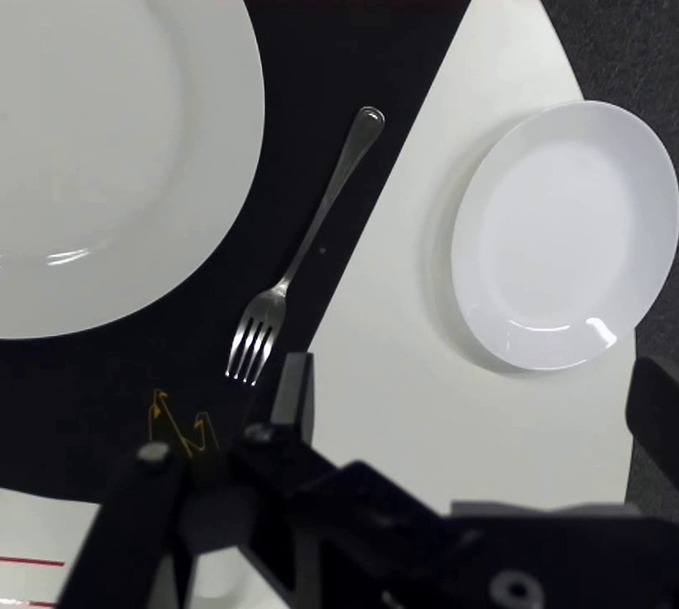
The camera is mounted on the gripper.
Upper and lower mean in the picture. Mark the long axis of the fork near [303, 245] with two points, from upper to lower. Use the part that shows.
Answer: [376, 109] and [232, 378]
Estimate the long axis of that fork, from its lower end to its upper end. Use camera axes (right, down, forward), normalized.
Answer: (0.48, -0.88, -0.07)
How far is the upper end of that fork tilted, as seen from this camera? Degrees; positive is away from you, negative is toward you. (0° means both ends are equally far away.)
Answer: -1
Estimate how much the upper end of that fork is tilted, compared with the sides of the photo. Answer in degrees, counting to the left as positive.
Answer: -28
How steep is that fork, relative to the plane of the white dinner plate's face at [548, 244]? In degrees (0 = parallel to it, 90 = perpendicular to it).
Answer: 2°
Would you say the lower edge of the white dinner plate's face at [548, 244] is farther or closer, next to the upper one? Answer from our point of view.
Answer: Farther
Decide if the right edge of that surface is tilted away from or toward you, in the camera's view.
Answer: Away from me
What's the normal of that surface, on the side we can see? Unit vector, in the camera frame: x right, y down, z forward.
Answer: (0.30, 0.27, -0.91)
